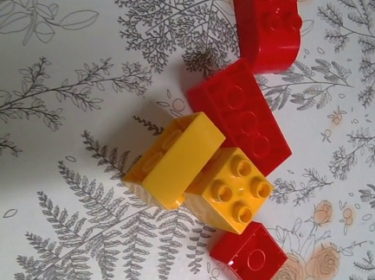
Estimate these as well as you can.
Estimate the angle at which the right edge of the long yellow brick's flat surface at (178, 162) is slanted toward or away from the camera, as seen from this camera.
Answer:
25° away.
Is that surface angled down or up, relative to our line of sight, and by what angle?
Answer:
0°.
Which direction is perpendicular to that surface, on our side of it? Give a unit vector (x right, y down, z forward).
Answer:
x=0.44, y=-0.06, z=-0.89
